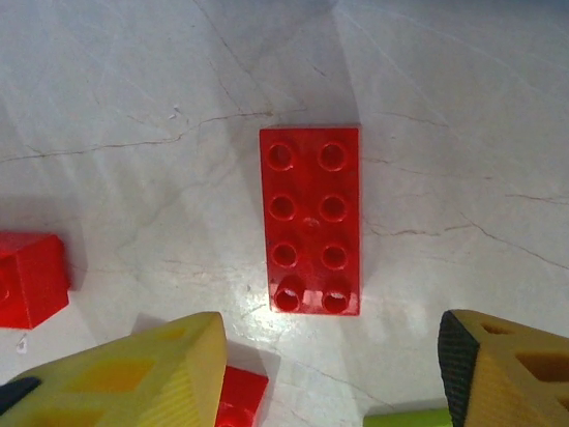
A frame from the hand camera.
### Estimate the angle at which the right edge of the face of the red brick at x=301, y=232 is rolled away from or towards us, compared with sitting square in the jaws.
Towards us by 7°

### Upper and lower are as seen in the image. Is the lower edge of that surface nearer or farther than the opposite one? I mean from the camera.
Farther

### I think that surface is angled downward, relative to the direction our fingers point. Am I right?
No

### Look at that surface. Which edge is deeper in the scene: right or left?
The left edge

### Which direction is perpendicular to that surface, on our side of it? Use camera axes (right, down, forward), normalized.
x=-0.22, y=0.28, z=-0.93

